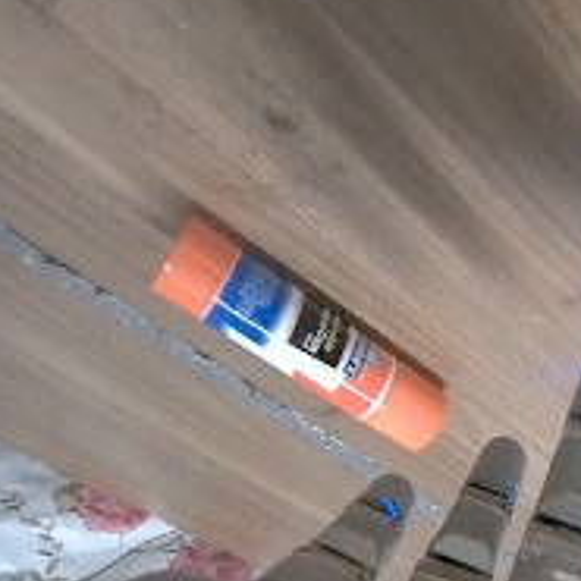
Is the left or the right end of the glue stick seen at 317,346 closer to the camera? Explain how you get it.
Ends: left 174,245; right 438,431
Axis, right to left (right, down, forward): x=-0.82, y=-0.55, z=-0.12
Result: the left end

